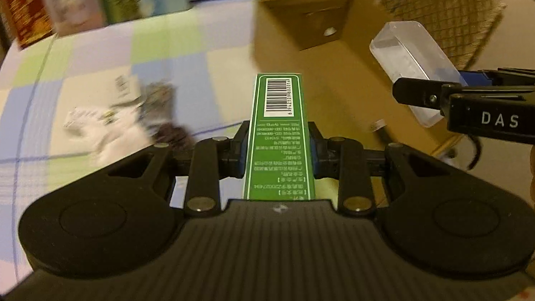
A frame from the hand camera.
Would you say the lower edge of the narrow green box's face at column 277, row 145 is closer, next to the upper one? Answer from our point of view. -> Yep.
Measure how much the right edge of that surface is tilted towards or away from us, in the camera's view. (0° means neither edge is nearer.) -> 4 deg towards.
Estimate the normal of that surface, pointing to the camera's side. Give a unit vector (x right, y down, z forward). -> (-0.07, -0.67, -0.74)
